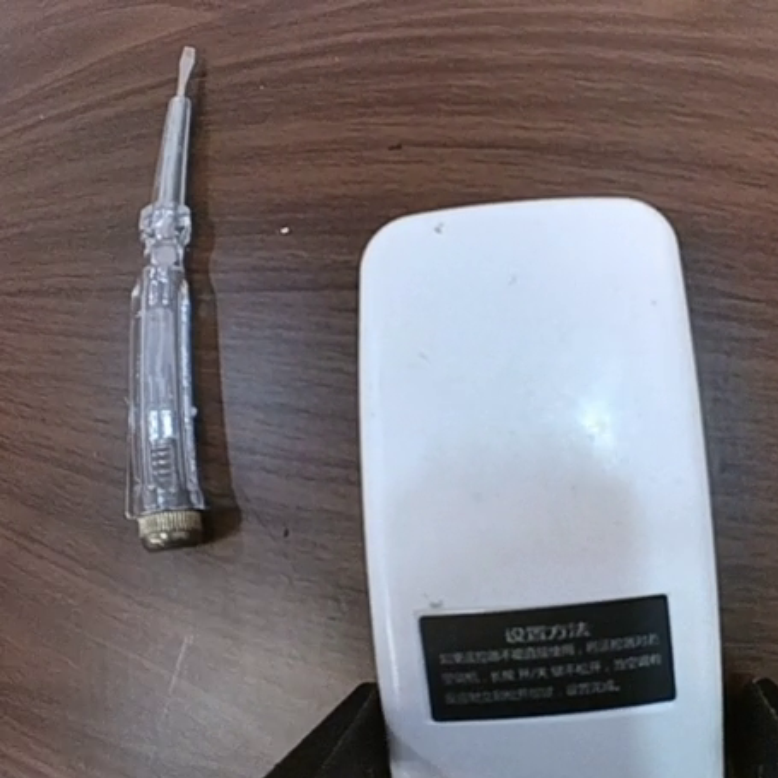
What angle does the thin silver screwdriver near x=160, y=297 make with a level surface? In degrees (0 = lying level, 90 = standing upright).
2°
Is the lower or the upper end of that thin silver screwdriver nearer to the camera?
lower
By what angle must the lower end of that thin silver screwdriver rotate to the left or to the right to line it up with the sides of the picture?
turn it 2° right
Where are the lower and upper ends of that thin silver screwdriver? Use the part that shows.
x=174, y=547 and x=192, y=47
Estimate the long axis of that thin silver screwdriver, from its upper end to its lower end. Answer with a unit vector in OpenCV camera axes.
x=0.15, y=0.94, z=-0.29
